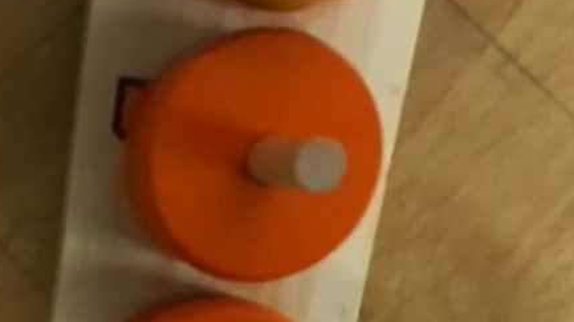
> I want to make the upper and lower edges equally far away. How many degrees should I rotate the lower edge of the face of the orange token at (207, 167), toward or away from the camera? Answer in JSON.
{"turn": "toward", "degrees": 3}
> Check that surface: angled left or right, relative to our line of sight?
right
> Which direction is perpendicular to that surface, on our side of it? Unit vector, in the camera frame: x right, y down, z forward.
(0.28, 0.04, -0.96)
